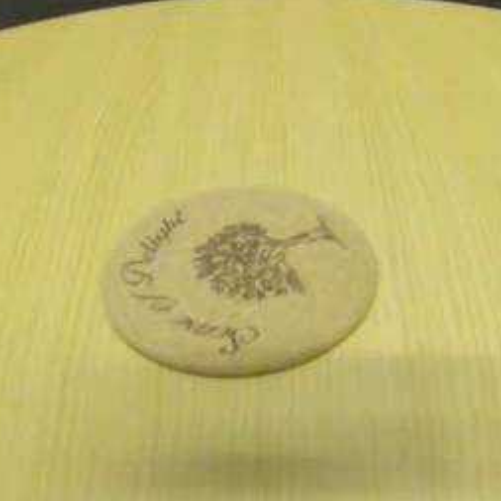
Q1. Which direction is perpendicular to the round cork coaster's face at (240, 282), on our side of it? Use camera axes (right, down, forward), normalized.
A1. [-0.08, -0.69, -0.72]

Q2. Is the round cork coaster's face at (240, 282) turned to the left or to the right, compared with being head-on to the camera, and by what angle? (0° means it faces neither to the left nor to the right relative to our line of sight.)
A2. left by 7 degrees

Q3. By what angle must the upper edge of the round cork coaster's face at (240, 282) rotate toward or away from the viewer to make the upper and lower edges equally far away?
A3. turn it toward the viewer by 41 degrees

